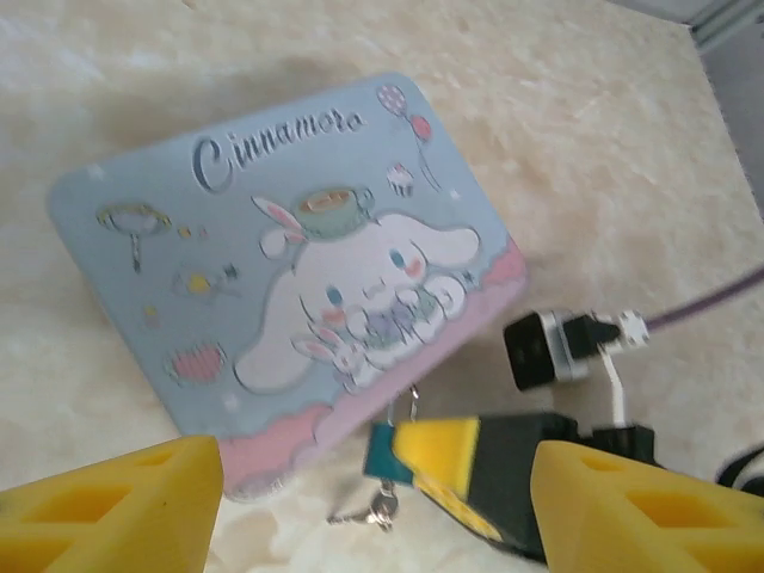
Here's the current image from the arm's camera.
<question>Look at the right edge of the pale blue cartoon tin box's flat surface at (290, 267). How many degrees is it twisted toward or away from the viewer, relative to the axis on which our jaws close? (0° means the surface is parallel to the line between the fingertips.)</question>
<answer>Away by 24°.</answer>
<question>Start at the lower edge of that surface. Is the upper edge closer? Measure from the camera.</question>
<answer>Nope.</answer>
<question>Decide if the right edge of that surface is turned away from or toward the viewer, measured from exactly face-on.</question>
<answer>Away.</answer>
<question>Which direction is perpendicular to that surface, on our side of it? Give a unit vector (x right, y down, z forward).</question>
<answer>x=0.42, y=-0.27, z=-0.86</answer>
